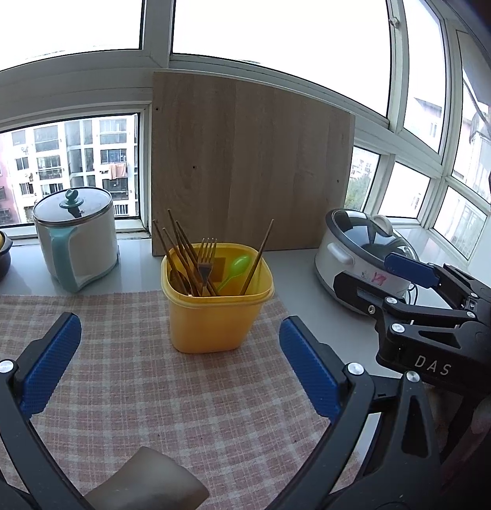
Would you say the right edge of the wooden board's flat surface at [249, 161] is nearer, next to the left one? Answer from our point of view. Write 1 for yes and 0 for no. 0
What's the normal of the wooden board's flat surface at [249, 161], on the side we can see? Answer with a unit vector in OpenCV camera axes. (0.38, 0.46, -0.80)
